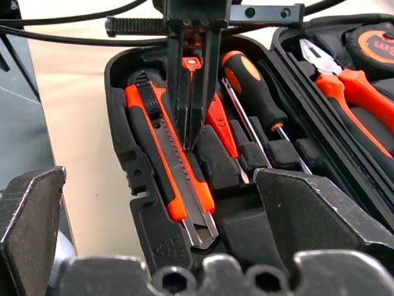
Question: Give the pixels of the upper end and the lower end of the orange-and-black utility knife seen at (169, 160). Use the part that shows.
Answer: (129, 76) and (210, 246)

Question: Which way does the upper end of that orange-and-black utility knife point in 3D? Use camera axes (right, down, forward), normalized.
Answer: [-0.41, -0.77, 0.49]

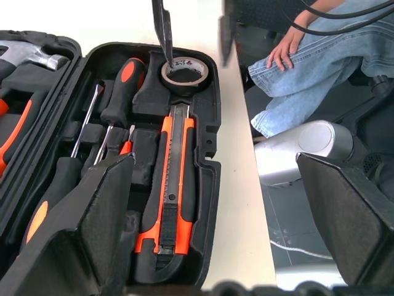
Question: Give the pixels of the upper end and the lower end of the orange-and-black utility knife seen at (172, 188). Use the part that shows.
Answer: (183, 103) and (159, 284)

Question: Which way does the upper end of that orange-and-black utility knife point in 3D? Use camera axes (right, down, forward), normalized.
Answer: [0.07, -0.84, 0.54]

